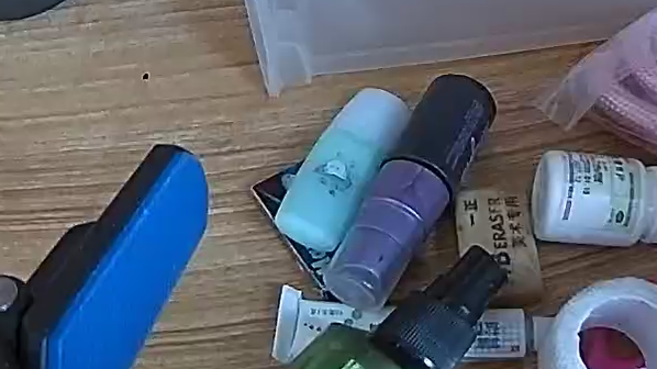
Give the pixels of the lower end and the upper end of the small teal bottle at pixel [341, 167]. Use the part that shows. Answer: [296, 243] and [387, 91]
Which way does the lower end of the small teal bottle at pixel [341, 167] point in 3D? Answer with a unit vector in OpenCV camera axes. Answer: (-0.41, 0.67, -0.62)
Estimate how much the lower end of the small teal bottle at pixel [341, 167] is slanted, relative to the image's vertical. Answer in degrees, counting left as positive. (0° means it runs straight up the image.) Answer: 31
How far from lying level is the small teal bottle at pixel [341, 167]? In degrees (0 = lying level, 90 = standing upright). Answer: 11 degrees.
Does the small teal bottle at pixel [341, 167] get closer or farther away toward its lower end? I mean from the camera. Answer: Closer.
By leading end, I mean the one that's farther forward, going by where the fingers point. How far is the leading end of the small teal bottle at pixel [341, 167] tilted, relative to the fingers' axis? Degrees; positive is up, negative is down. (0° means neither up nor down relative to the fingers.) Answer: 10
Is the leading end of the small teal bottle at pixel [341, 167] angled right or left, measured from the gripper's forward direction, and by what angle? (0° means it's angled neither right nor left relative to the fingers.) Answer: 14 degrees right.
